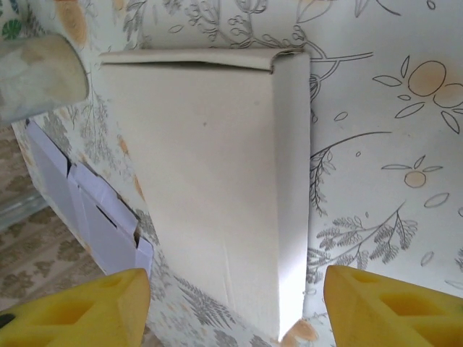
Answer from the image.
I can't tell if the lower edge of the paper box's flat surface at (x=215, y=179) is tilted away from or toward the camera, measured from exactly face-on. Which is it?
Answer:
away
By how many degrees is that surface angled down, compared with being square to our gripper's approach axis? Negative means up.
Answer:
10
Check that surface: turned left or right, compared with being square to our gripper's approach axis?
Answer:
left
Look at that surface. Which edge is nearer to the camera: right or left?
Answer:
right
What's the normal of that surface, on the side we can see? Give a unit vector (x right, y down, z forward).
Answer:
x=-0.62, y=0.46, z=-0.64
